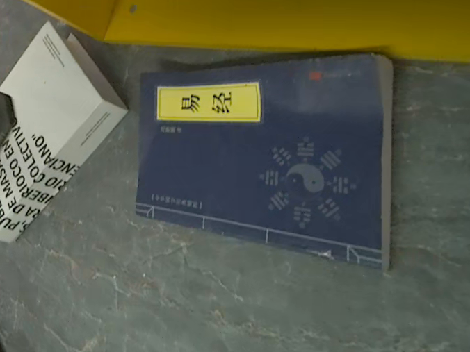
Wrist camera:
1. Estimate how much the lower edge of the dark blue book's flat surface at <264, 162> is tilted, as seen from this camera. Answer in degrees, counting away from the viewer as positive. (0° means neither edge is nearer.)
-10
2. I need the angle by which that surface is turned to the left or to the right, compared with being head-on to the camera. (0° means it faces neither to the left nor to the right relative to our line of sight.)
to the left by 27°
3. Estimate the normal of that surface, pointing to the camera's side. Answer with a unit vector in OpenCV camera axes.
x=-0.48, y=-0.14, z=-0.86
